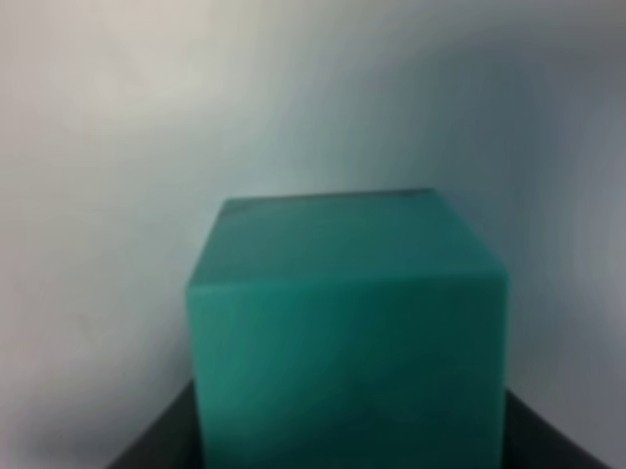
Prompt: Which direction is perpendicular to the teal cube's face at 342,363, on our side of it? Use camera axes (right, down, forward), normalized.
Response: (0.03, 0.26, -0.96)

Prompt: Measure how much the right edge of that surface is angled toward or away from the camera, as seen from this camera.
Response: 5° away from the camera.

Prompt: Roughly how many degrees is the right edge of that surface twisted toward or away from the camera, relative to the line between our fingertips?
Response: 1° away from the camera.

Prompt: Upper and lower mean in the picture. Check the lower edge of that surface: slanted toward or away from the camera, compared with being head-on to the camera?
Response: Away from the camera.

